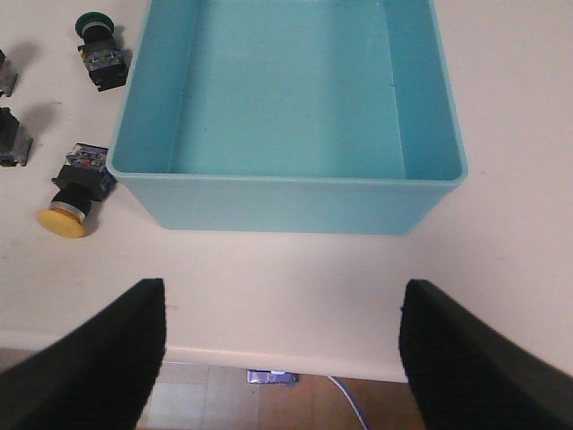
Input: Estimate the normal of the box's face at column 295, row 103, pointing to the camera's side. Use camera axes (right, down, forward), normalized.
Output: (0.03, -0.44, -0.90)
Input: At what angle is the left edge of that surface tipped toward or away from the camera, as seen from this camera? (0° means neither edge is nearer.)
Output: Toward by 4°
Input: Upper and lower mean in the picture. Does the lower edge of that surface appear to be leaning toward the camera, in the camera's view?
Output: Yes
